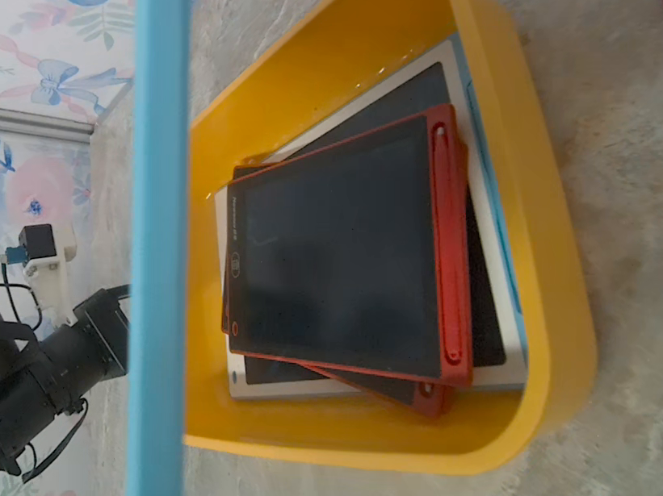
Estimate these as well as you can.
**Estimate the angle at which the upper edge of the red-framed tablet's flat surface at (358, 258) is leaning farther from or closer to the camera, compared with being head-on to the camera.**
1 degree farther

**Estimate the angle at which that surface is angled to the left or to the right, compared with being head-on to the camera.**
44 degrees left

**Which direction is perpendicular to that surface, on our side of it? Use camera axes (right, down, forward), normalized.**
(-0.73, -0.03, -0.68)

